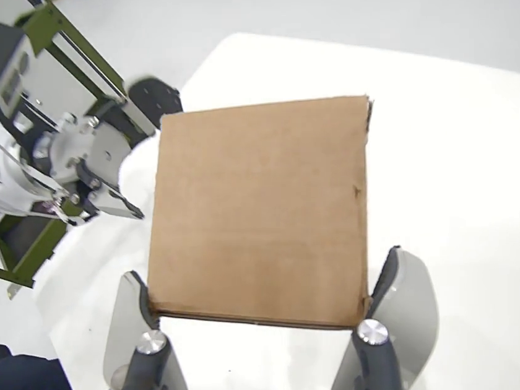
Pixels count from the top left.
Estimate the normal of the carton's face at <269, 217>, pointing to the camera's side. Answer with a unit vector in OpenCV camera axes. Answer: (-0.25, -0.32, -0.91)
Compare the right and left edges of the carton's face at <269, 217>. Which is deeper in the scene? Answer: The left edge
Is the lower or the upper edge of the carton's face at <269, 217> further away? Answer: The upper edge
